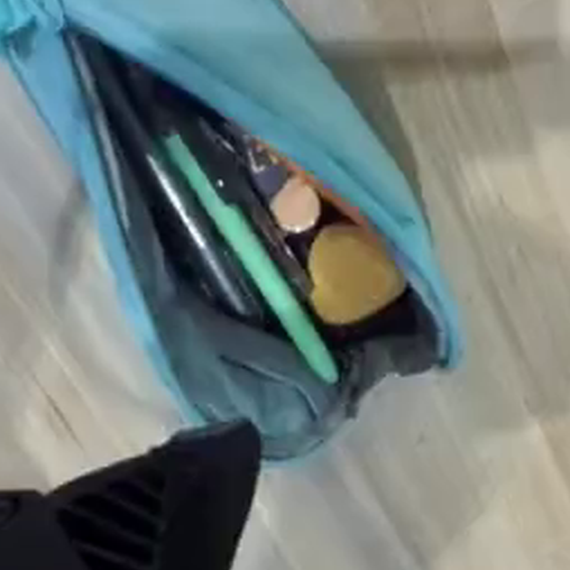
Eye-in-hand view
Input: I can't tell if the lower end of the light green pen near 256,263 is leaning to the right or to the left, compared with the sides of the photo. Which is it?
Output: right
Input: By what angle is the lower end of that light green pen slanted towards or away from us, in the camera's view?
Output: 14° away
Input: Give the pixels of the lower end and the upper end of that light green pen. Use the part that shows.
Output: 336,381 and 170,134
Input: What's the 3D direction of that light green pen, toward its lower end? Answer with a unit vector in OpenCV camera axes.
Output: x=0.52, y=0.81, z=0.27
